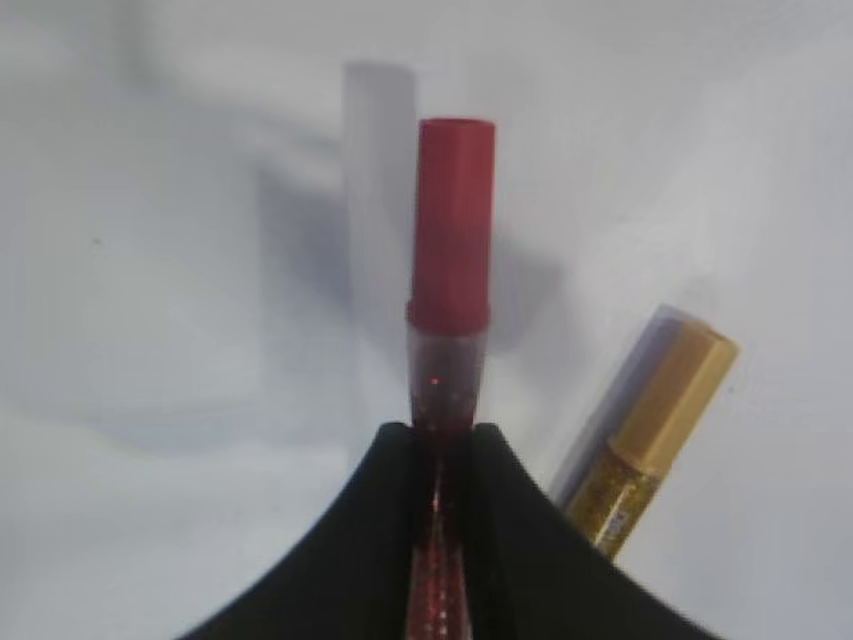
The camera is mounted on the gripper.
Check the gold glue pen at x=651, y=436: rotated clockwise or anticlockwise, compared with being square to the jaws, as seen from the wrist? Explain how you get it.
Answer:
Ends: upper x=717, y=331; lower x=586, y=541
Axis, lower to upper (right, down, forward): [0.42, -0.86, -0.30]
Fingers: [0.01, -0.39, 0.92]
Result: clockwise
